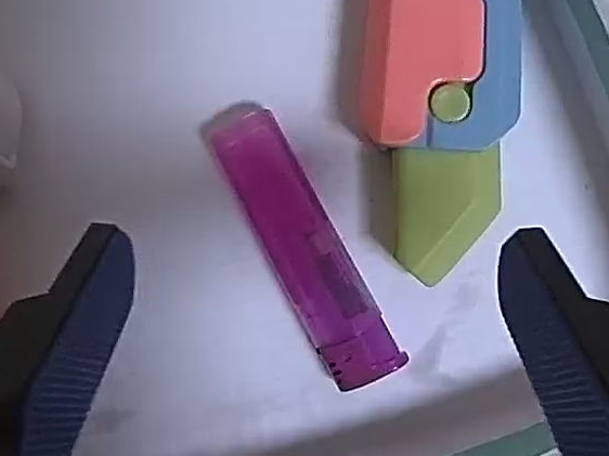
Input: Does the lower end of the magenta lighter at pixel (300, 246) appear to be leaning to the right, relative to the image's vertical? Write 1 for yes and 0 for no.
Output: 1
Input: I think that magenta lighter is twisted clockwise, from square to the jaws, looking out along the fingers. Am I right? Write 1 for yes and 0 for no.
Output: 0
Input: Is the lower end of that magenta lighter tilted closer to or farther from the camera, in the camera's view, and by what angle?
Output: Closer to the camera by 5 degrees.
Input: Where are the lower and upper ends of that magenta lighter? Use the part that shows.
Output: (373, 383) and (231, 106)
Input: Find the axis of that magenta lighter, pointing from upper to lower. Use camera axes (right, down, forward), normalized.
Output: (0.45, 0.89, -0.10)
